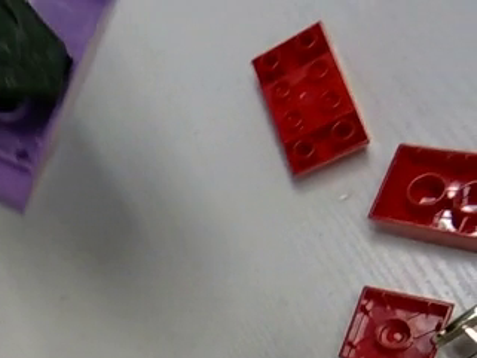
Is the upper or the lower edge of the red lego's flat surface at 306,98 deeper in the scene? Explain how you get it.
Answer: Normal (right, down, forward): (-0.29, -0.32, -0.90)
Result: Upper.
